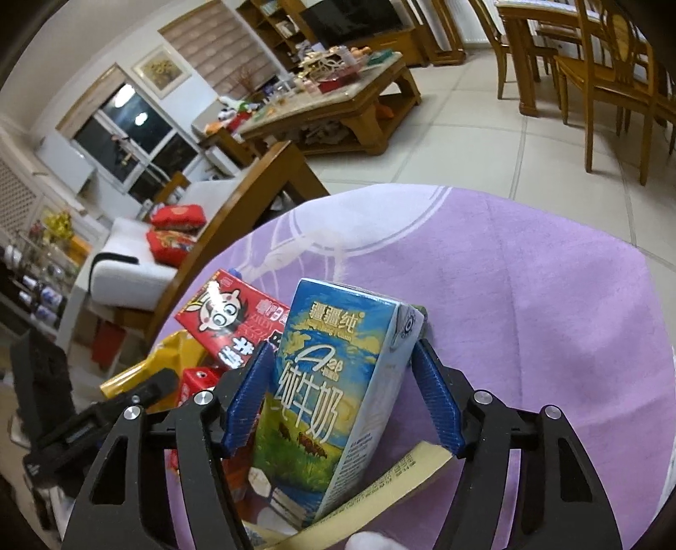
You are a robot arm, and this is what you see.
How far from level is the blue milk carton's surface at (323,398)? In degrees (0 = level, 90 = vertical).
11°

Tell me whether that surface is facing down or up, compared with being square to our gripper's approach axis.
up

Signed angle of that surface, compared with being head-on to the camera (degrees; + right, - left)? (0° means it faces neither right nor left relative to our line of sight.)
-33

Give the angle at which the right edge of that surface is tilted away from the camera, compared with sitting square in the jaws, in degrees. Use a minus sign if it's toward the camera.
-30

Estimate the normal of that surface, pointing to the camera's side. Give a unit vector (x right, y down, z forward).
x=-0.50, y=-0.27, z=-0.82

